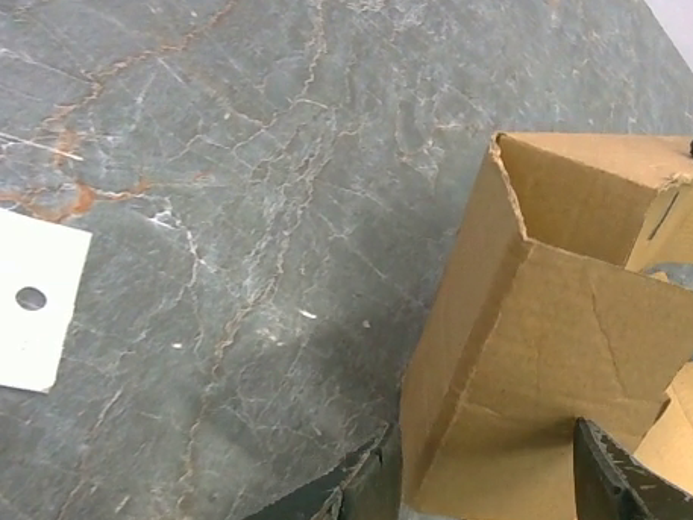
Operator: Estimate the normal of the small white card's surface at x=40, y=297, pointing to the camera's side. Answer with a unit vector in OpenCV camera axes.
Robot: (0.50, -0.47, -0.73)
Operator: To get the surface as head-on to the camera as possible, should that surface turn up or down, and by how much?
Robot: Turn it 26° down
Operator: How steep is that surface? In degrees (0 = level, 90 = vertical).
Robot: 1°
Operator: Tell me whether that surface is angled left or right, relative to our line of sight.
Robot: Right
